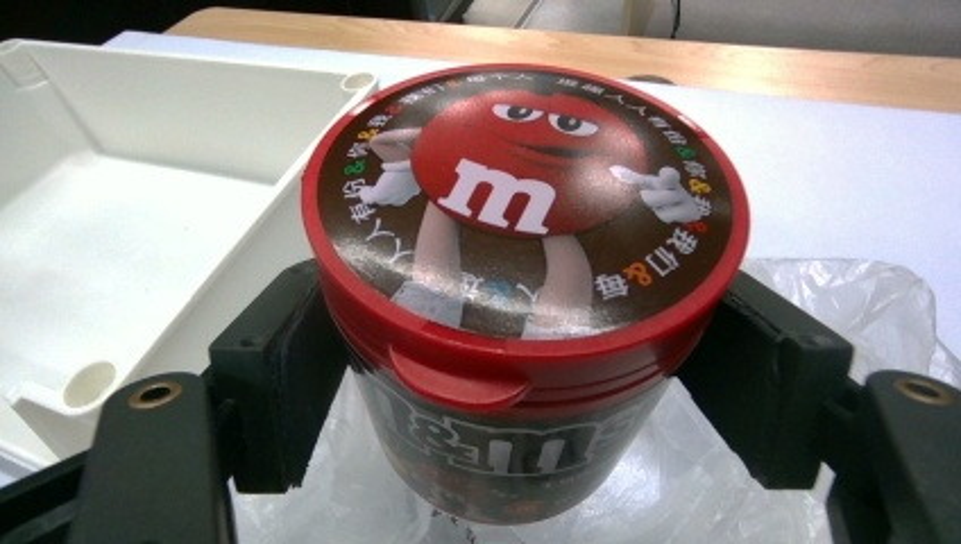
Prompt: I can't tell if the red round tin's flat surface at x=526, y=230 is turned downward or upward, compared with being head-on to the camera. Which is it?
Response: Upward

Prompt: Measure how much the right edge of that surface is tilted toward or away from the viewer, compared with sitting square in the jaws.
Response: 0°

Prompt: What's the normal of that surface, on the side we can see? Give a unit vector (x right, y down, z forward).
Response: (0.01, -0.59, -0.81)

